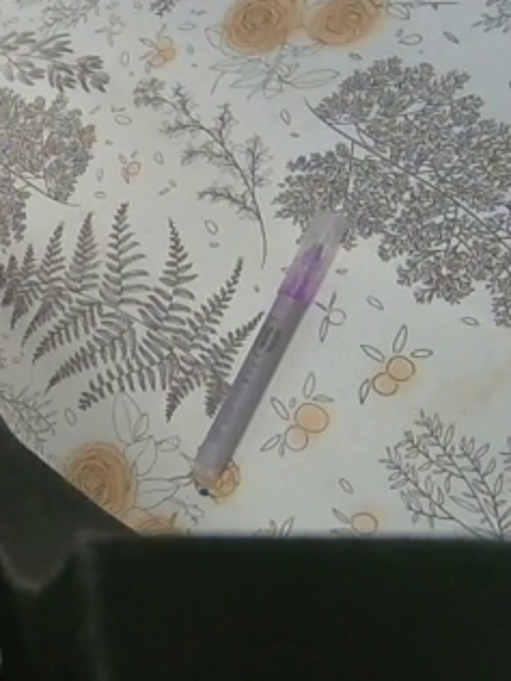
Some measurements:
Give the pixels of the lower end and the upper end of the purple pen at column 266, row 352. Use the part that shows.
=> column 197, row 486 and column 336, row 213
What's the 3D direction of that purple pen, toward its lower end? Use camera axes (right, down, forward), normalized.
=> [-0.44, 0.89, -0.10]
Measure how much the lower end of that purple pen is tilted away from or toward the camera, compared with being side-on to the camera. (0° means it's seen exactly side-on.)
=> Toward by 5 degrees.
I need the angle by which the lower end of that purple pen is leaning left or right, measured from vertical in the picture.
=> Left by 27 degrees.
